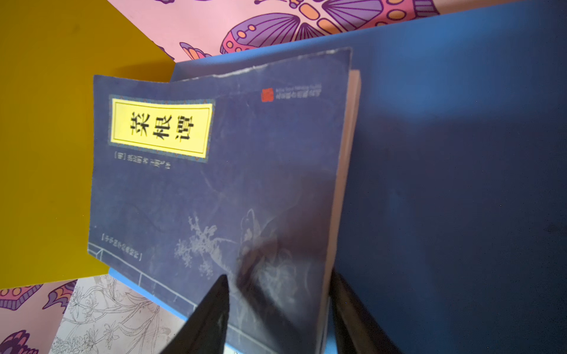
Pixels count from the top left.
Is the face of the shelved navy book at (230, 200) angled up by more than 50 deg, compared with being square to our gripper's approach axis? No
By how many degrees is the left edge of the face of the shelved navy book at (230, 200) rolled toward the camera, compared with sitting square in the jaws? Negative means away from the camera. -25
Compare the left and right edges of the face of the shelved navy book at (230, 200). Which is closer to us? Right
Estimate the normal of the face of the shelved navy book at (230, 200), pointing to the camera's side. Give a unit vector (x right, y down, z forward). [-0.39, -0.02, -0.92]
